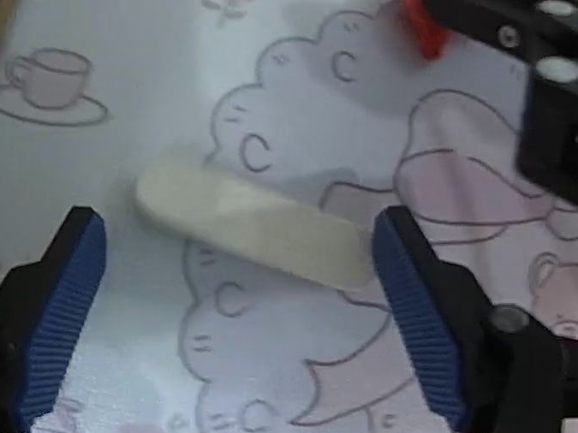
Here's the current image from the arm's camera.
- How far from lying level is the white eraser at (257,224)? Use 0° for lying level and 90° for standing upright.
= 2°
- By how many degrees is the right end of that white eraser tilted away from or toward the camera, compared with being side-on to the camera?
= away by 3°
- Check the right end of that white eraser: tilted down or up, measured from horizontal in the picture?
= down
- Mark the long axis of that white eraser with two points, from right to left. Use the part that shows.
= (377,266) and (138,177)
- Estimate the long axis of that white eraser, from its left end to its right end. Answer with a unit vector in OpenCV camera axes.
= (0.93, 0.35, 0.09)
